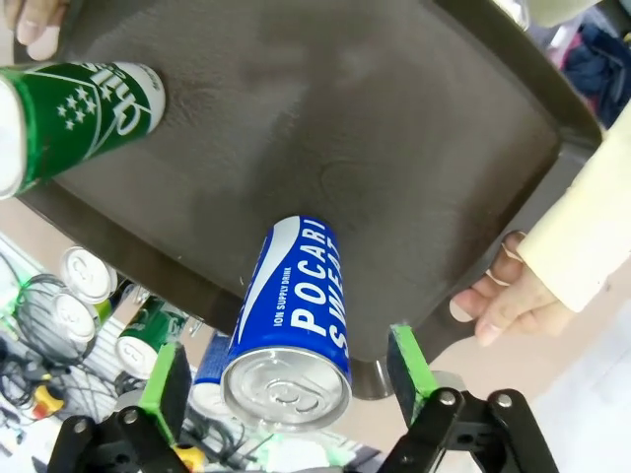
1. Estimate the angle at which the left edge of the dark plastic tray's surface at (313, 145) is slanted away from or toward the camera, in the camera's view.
0 deg
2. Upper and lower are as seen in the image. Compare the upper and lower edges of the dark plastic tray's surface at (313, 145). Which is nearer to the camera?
upper
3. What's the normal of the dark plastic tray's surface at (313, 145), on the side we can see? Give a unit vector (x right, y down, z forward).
x=0.00, y=0.41, z=-0.91
